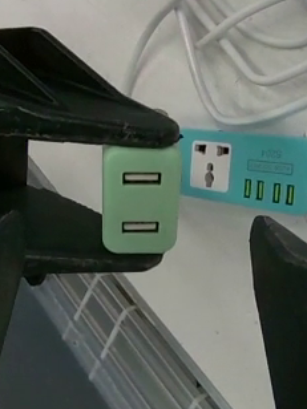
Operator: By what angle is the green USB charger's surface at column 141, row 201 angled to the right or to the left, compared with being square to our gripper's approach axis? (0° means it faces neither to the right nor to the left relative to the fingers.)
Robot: To the right by 6°
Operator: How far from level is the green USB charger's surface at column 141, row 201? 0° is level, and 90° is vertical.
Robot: 52°
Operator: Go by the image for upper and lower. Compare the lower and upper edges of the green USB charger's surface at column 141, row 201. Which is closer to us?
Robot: The upper edge
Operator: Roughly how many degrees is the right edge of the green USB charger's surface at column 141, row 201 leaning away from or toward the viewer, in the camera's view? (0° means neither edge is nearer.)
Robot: Away from the viewer by 4°
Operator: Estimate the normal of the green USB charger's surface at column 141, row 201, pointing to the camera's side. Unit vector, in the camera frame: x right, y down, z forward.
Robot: (0.08, 0.45, -0.89)
